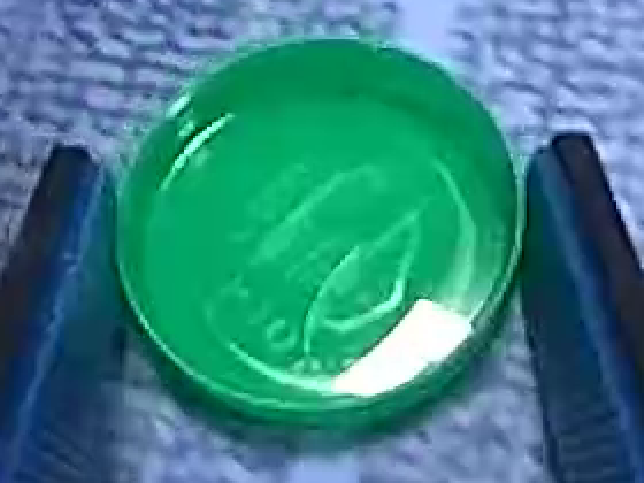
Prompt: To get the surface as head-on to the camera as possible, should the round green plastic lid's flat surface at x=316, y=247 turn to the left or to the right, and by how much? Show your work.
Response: Normal (right, down, forward): (-0.18, -0.28, -0.94)
Result: Turn it 11° to the right

